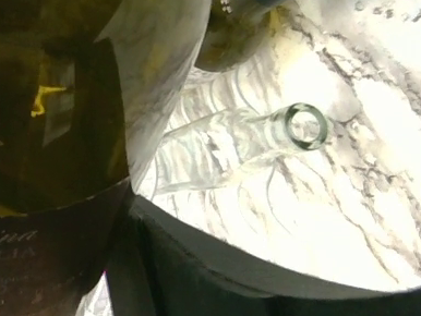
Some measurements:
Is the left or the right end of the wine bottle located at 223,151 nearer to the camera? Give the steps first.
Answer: Ends: right 326,117; left 134,181
Axis, left to right (right, down, forward): [0.44, -0.16, -0.89]
Result: The right end.
